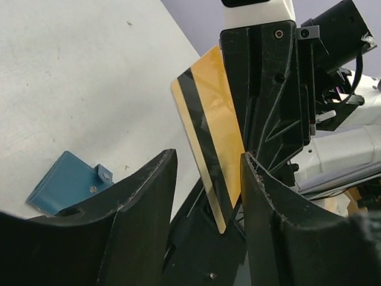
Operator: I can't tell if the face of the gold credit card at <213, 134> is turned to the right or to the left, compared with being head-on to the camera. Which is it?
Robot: Right.
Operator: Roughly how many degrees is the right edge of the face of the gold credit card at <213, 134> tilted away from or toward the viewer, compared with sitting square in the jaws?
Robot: Away by 61°.
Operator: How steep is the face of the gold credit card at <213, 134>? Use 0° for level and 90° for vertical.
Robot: 25°.
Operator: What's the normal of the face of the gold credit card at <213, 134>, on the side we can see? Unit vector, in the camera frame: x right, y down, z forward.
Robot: [0.82, 0.01, -0.57]
